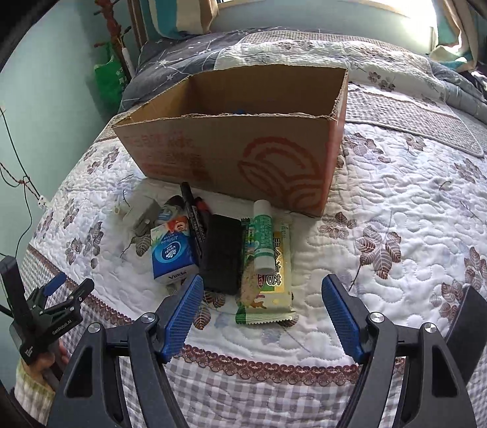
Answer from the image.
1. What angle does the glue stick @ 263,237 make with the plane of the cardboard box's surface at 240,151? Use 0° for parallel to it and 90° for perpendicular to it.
65°.
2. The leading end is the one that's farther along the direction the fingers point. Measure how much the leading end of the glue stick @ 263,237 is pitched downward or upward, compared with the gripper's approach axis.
43° up.
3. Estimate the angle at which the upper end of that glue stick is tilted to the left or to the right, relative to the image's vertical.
3° left.
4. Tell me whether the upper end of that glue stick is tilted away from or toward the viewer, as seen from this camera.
Away.
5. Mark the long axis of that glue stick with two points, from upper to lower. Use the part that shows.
261,199 and 265,274
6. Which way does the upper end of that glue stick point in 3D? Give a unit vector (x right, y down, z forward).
[0.01, -0.82, 0.57]
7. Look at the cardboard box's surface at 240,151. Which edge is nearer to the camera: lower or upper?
Upper.
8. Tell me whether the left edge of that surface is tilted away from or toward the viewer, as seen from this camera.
Away.
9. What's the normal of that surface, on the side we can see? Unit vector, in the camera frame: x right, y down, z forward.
[-0.42, 0.79, -0.45]
